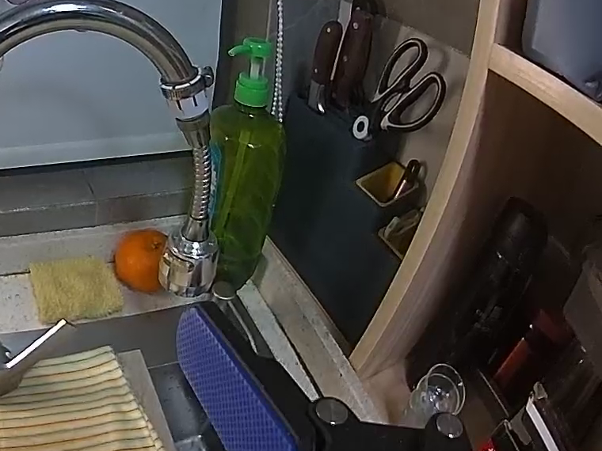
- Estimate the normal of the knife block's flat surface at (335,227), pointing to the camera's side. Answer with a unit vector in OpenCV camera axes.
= [-0.69, 0.07, -0.72]
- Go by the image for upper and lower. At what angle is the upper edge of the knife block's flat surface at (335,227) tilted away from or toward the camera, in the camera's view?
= 5° toward.
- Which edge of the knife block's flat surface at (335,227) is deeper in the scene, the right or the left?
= Left.
